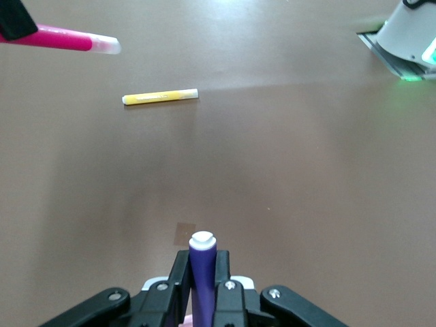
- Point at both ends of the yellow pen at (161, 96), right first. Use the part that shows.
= (198, 93) and (122, 100)
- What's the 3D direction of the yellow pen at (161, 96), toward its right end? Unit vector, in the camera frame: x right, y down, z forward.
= x=0.98, y=-0.13, z=0.16
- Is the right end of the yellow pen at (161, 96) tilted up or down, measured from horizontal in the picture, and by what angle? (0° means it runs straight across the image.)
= Up by 5°.
